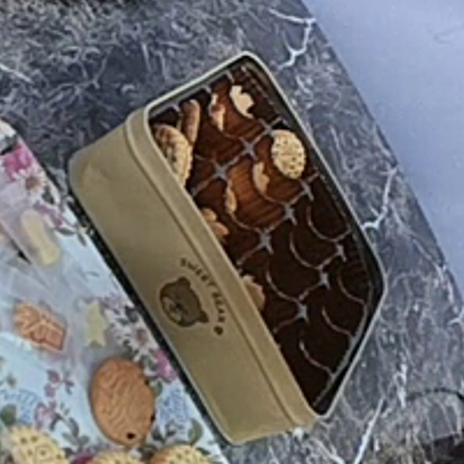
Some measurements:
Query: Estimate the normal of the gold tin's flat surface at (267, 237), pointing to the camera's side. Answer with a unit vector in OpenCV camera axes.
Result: x=0.76, y=-0.39, z=-0.52
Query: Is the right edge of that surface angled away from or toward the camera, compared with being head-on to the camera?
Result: away
